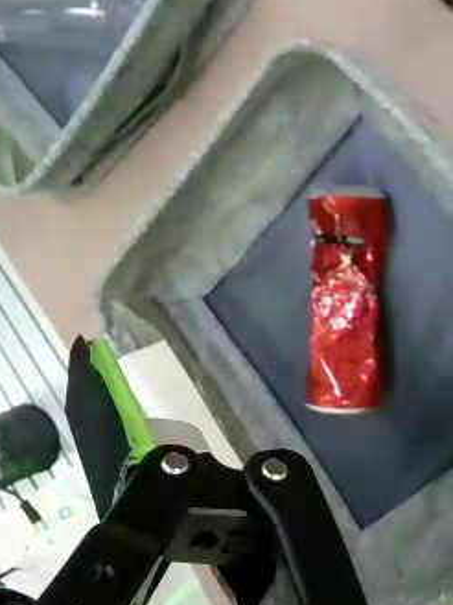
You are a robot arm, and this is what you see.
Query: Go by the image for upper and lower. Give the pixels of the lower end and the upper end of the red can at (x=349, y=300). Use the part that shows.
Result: (x=339, y=411) and (x=350, y=188)
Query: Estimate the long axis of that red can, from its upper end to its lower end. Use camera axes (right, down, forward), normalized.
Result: [-0.04, 1.00, 0.05]
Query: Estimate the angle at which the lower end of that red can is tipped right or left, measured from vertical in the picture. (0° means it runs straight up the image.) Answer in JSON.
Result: {"direction": "left", "degrees": 3}
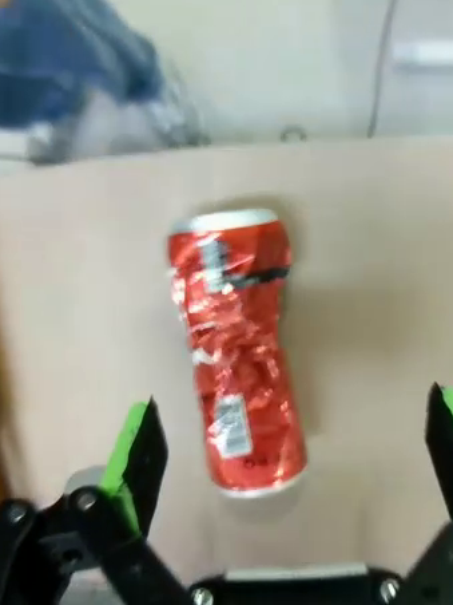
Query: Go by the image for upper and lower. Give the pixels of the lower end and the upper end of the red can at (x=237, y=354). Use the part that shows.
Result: (x=260, y=495) and (x=217, y=212)
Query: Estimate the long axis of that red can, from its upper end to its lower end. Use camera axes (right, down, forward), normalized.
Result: [0.14, 0.97, 0.18]
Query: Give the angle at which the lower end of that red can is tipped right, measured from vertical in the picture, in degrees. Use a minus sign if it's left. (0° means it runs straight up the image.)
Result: 9
